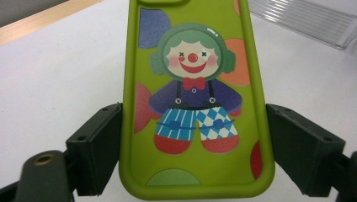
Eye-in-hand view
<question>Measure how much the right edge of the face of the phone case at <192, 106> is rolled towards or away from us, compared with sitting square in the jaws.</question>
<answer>0°.</answer>
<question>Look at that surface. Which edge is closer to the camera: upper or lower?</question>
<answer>Lower.</answer>
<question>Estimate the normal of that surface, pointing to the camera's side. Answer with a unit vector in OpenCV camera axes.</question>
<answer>(0.00, -0.29, -0.96)</answer>
